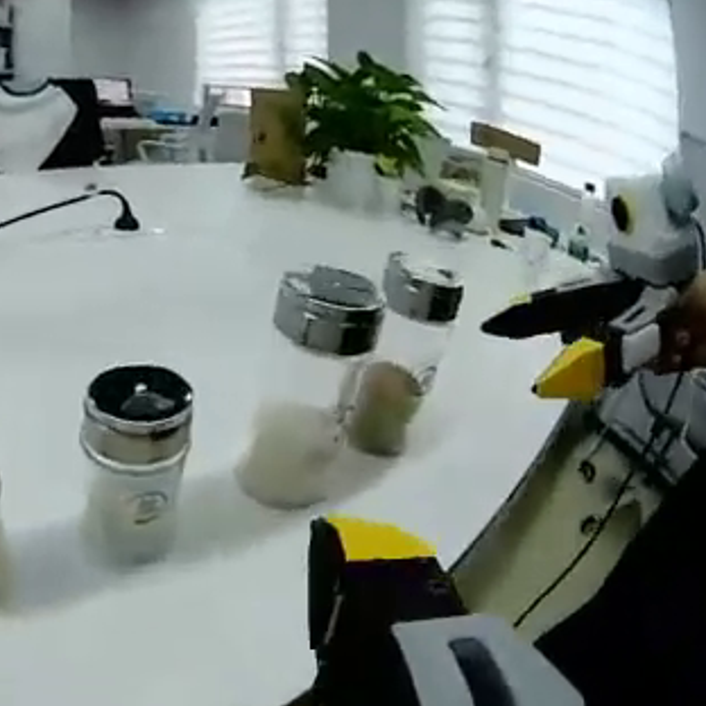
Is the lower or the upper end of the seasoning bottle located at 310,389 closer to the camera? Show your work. Ends: upper 330,267; lower 278,508
Axis, lower to upper (right, down, forward): [0.20, -0.88, -0.44]
Result: the upper end
